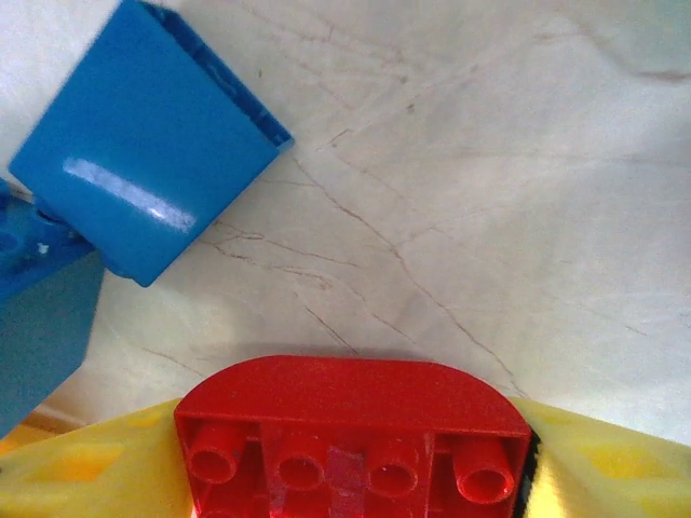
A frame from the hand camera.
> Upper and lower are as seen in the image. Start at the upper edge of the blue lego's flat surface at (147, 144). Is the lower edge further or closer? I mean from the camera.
further
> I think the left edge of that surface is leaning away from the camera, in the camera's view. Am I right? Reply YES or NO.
YES
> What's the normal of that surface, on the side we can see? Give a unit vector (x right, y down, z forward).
[-0.08, 0.38, -0.92]
